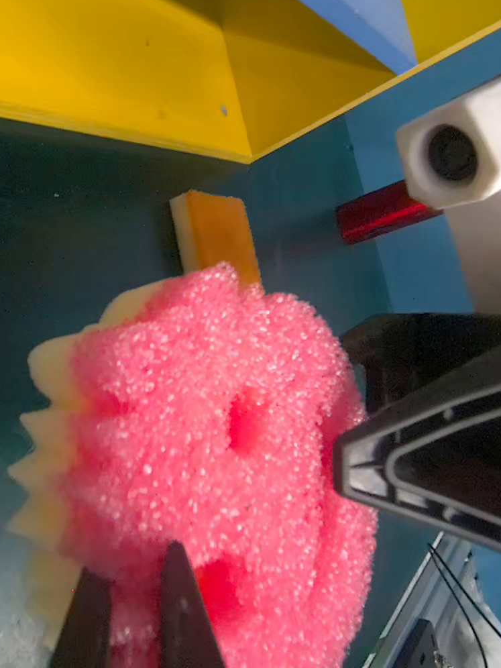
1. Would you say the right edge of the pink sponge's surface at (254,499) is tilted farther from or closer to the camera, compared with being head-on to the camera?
Farther.
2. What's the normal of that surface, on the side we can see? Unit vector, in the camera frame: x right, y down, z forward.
(0.78, -0.11, -0.62)
